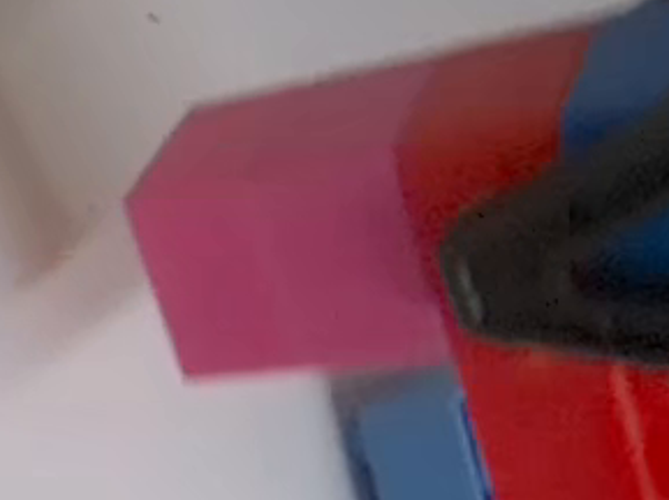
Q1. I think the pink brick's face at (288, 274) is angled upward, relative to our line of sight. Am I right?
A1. No

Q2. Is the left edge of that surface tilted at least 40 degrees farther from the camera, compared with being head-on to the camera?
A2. No

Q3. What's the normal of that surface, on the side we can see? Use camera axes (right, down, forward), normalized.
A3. x=-0.28, y=0.43, z=-0.86

